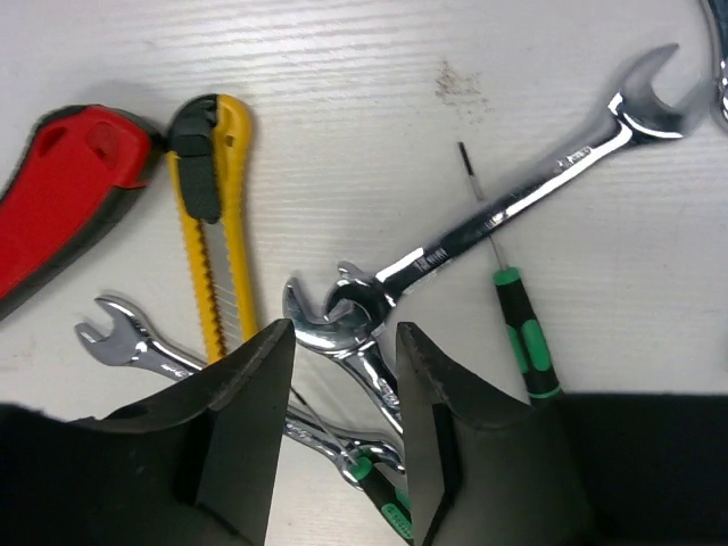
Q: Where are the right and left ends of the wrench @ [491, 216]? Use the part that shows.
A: [704, 72] and [330, 324]
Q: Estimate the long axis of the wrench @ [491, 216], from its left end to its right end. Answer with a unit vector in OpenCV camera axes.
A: [0.80, -0.55, -0.24]
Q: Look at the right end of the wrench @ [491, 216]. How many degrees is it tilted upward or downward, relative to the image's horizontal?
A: 34° up
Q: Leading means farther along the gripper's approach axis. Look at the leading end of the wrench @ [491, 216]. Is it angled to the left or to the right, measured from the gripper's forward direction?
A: Right
